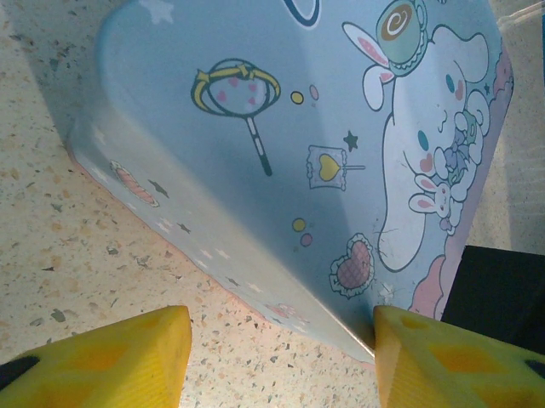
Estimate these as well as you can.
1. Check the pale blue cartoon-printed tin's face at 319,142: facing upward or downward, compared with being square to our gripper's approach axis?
Up
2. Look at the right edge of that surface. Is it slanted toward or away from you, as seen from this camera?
Away
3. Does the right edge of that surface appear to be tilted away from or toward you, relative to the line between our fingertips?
Away
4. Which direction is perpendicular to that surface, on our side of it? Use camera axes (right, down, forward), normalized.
(0.56, -0.05, -0.83)
